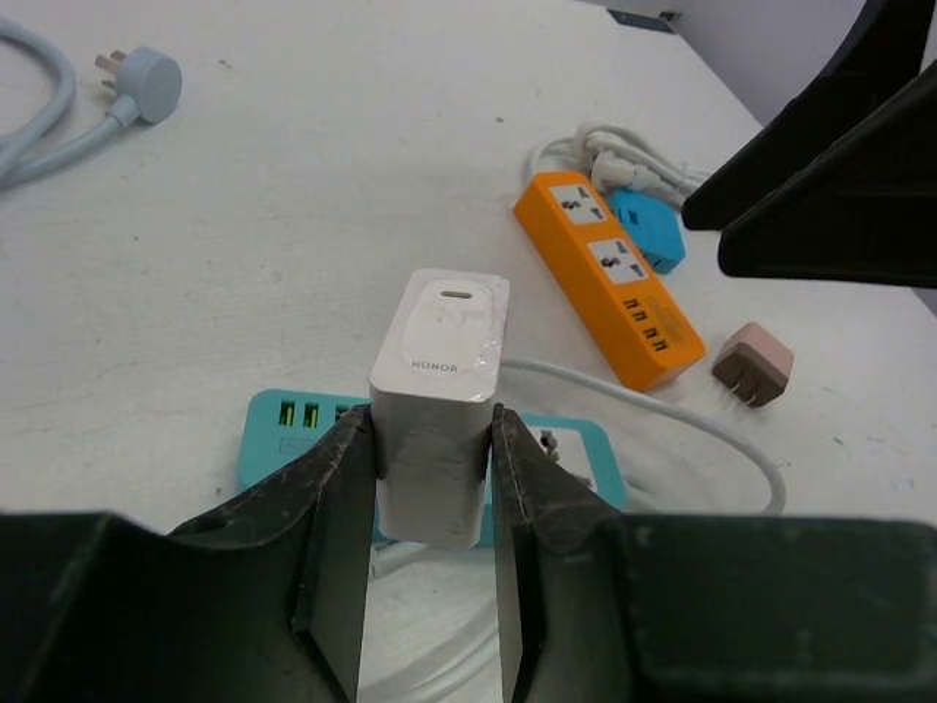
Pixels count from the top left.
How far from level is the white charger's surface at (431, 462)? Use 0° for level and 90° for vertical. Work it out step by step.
Normal (right, down, forward): (-0.11, 0.63, -0.77)
Up: (0.37, -0.53, -0.76)
Result: 78°
